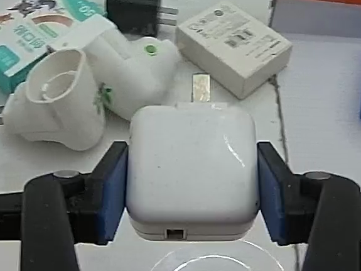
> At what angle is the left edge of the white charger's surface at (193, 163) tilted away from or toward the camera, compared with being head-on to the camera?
0°
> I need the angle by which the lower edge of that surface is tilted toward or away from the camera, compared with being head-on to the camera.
toward the camera by 23°
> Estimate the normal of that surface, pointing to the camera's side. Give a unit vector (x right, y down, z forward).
x=-0.03, y=-0.44, z=-0.90
